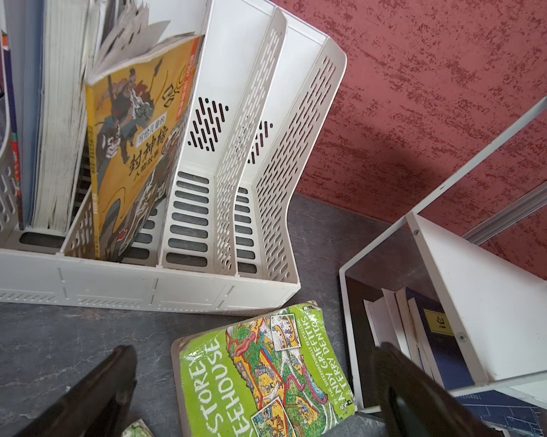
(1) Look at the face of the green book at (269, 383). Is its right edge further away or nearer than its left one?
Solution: Further away
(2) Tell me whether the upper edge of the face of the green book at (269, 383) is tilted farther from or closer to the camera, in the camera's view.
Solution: Farther
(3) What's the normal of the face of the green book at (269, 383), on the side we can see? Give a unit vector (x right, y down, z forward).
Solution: x=0.47, y=-0.58, z=-0.66
